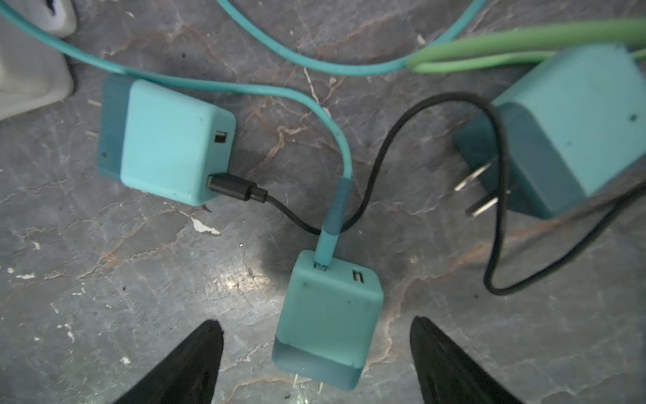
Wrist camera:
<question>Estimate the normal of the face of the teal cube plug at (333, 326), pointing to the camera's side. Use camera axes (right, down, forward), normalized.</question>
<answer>x=-0.03, y=0.02, z=-1.00</answer>
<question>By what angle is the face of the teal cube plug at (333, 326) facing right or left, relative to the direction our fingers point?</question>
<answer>Left by 5 degrees.</answer>
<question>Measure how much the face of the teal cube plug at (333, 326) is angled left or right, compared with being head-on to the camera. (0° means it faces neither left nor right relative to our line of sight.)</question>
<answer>0 degrees.</answer>
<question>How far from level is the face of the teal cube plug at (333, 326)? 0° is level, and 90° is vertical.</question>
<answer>10 degrees.</answer>
